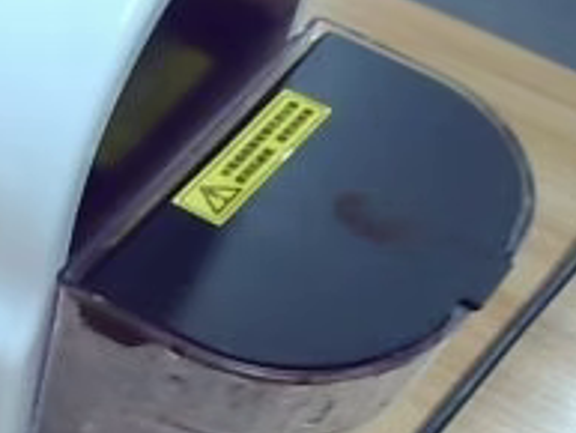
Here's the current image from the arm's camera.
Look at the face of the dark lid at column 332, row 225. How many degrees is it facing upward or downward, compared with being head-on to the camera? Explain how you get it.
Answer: Normal (right, down, forward): (0.26, -0.72, -0.64)
Result: Up by 48°
